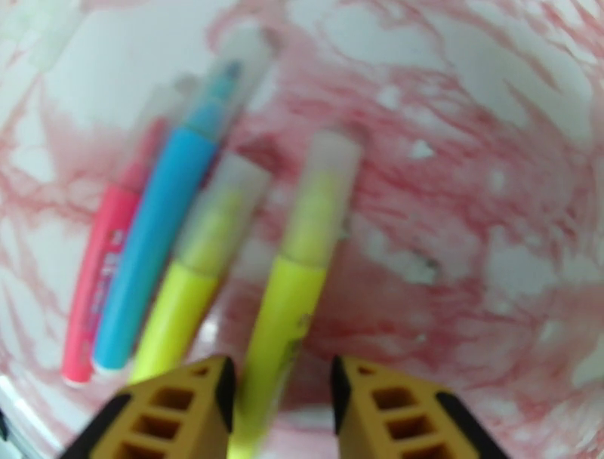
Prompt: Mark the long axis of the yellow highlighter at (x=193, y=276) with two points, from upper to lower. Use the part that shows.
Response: (x=249, y=161) and (x=145, y=390)

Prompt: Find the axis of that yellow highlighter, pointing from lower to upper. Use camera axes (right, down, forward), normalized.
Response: (0.45, -0.89, -0.02)

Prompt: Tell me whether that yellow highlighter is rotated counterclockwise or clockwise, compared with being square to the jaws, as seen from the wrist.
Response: Clockwise.

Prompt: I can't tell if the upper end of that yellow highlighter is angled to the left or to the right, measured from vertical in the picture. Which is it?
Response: To the right.

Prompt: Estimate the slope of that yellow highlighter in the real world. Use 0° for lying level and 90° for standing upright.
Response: 5°.

